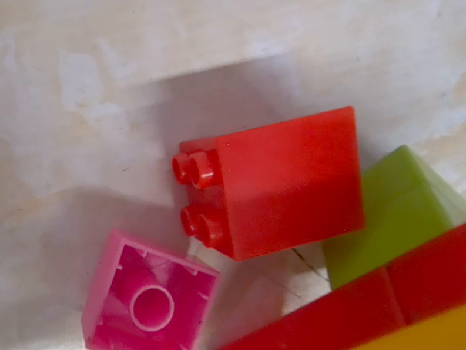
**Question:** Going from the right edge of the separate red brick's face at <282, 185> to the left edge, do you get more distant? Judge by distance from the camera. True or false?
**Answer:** False.

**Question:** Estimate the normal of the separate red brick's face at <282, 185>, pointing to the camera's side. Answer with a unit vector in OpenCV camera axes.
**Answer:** (0.43, 0.04, -0.90)

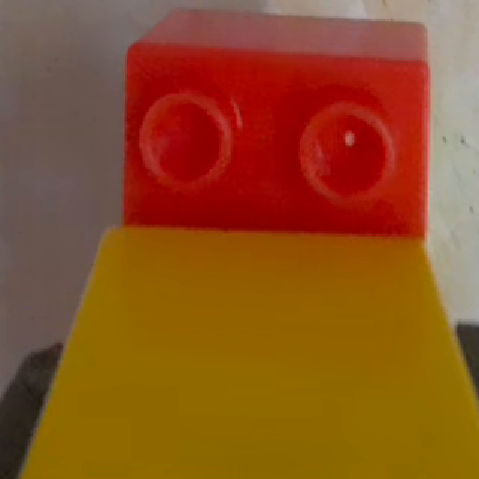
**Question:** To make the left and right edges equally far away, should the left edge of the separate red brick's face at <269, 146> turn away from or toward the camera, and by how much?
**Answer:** Turn it toward the camera by 2°.

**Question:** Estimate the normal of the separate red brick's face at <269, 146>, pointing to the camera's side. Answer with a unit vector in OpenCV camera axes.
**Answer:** (-0.06, 0.35, -0.94)

